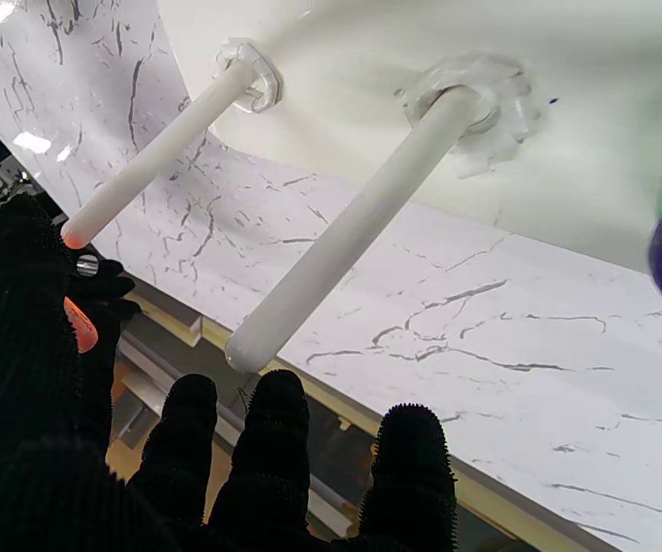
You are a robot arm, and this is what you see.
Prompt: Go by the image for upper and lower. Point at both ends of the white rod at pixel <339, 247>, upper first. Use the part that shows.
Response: <475, 92> and <232, 367>

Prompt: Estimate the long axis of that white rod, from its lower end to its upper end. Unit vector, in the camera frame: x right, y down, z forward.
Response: (0.58, -0.71, 0.40)

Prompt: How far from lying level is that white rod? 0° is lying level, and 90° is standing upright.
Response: 87 degrees

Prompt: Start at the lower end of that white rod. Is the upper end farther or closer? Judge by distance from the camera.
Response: Farther

